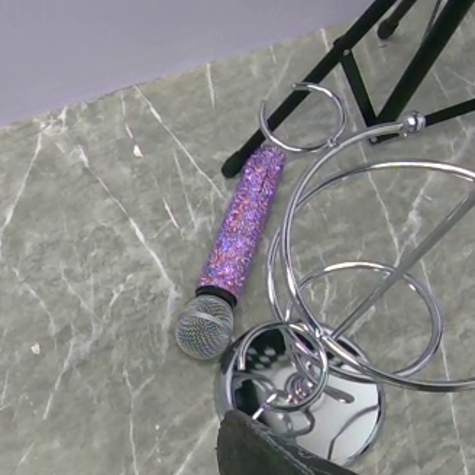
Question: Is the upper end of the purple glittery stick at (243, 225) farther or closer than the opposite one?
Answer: farther

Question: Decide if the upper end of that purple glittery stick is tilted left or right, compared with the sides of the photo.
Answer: right

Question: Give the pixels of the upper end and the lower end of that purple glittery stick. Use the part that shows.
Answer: (270, 145) and (217, 299)

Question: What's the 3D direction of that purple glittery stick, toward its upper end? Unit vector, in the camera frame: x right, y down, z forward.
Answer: [0.24, -0.76, 0.60]

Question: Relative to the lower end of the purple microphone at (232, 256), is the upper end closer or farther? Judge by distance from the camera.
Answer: farther

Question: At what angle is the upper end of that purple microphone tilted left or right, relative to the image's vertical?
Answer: 20° right

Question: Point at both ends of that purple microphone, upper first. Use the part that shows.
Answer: (272, 145) and (195, 358)

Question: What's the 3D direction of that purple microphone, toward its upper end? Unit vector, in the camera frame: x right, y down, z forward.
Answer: [0.25, -0.74, 0.62]

